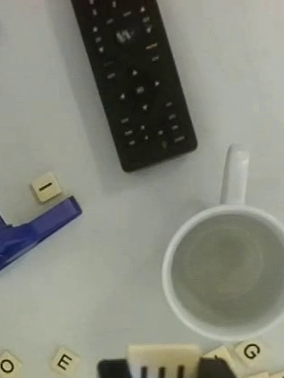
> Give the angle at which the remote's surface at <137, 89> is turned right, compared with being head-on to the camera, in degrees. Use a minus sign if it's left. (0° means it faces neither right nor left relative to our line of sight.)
-6
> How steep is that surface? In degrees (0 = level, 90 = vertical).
4°.
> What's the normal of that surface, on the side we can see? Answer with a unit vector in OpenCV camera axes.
[-0.10, 0.06, -0.99]
